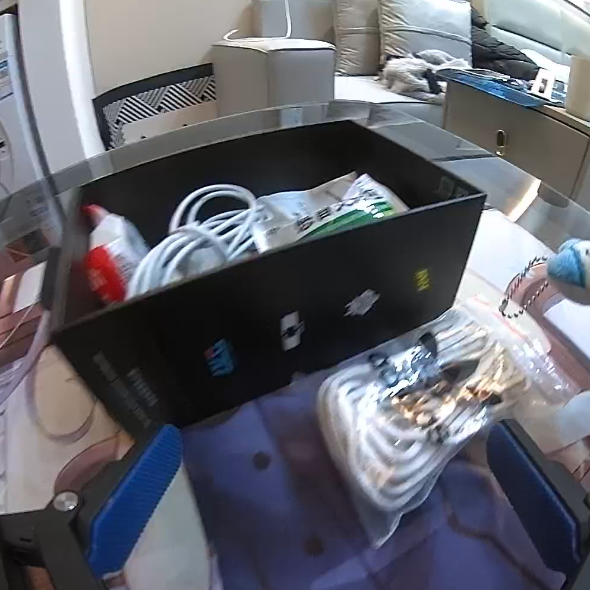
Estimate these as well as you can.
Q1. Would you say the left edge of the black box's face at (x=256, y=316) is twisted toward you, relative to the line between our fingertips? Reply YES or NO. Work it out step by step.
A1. Normal (right, down, forward): (0.42, 0.59, -0.69)
Line between the fingertips: (1.00, 0.00, -0.10)
Result: YES

